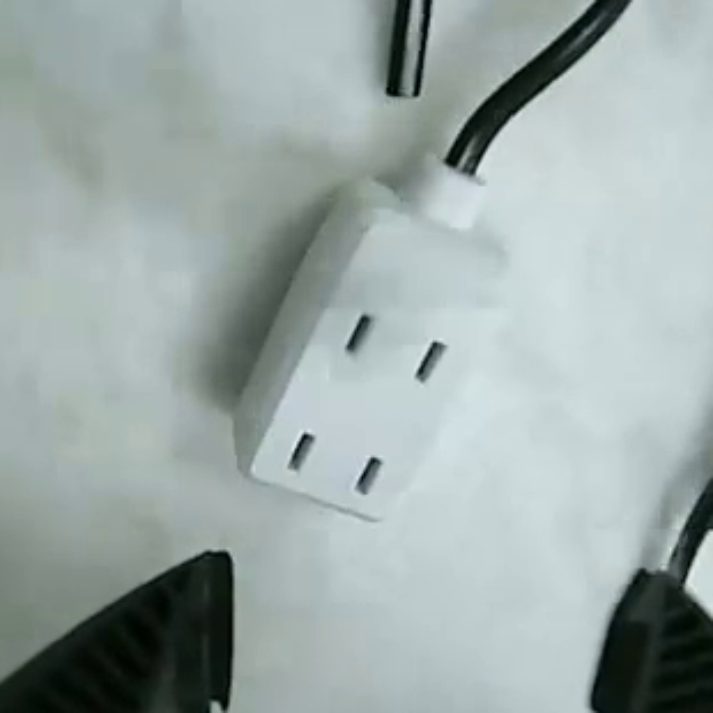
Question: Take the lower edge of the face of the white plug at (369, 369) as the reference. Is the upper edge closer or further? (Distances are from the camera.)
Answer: Closer.

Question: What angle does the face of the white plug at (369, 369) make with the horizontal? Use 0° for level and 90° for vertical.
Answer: 6 degrees.

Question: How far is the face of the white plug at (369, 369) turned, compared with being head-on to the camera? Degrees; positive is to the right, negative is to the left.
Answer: 8

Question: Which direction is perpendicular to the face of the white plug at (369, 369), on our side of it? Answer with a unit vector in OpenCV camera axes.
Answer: (0.11, 0.36, -0.93)

